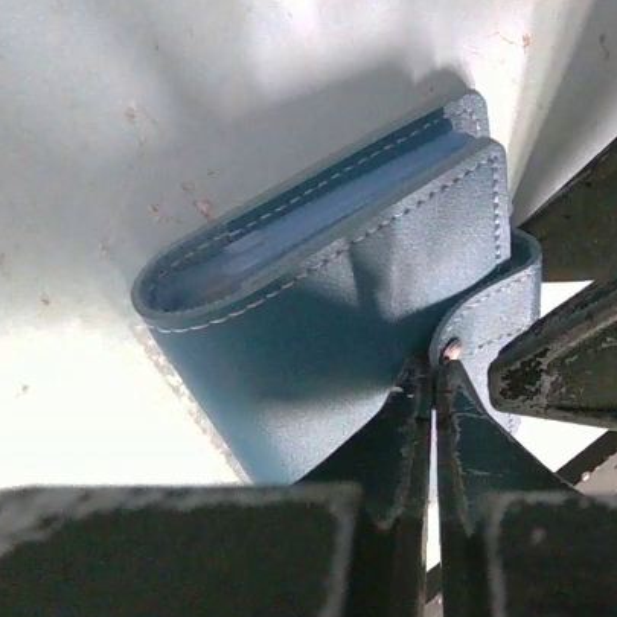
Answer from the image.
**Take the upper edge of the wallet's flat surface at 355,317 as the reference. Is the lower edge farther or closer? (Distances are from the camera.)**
farther

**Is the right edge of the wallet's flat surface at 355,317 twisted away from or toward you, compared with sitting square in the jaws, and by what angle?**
away by 40°

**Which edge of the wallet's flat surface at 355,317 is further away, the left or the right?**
right

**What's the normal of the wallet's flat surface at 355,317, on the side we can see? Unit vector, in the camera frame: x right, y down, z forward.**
x=0.51, y=0.47, z=-0.72

